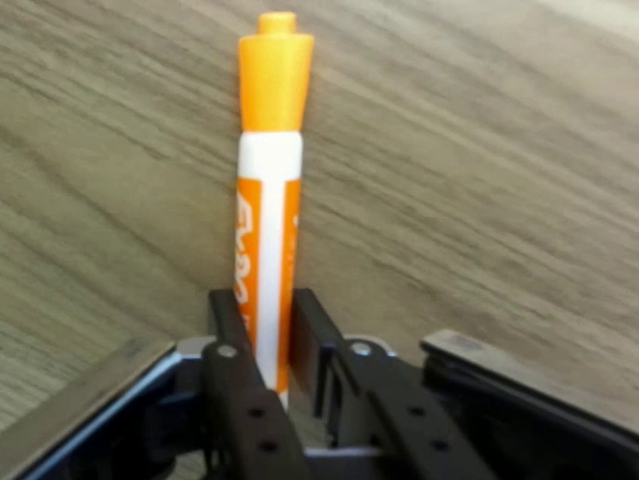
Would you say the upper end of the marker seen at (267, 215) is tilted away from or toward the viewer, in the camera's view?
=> toward the viewer
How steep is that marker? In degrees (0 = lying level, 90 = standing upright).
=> 2 degrees
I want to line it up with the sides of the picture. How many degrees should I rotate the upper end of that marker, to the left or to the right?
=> turn it 1 degree to the left
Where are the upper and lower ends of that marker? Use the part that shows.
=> (272, 12) and (263, 403)
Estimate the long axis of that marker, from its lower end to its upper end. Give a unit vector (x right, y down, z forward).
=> x=0.04, y=-0.98, z=-0.20
